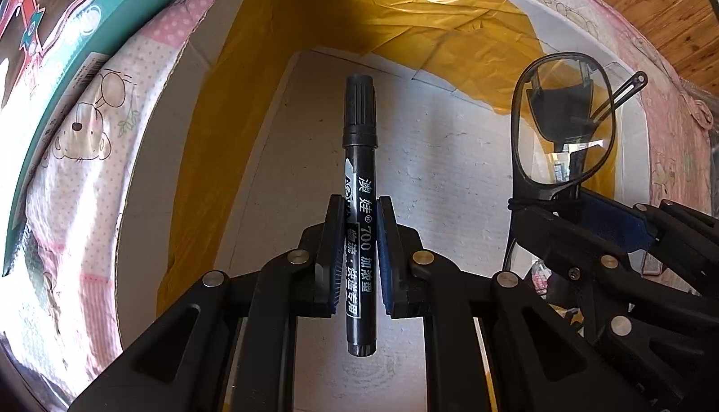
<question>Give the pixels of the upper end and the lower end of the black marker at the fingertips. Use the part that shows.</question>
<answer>[359, 75] and [362, 356]</answer>
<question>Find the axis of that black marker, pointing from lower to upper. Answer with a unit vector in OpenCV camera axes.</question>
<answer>[-0.01, -1.00, -0.02]</answer>
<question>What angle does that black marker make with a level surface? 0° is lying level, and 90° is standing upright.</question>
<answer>1 degree</answer>
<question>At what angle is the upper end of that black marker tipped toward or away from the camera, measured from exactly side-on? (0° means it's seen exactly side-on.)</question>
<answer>5 degrees toward</answer>
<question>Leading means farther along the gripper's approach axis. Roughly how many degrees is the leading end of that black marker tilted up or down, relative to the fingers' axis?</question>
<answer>61 degrees up</answer>
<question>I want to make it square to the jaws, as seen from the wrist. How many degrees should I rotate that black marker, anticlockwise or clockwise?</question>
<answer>turn it 1 degree clockwise</answer>
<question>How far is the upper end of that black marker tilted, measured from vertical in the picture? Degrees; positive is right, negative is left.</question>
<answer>-1</answer>
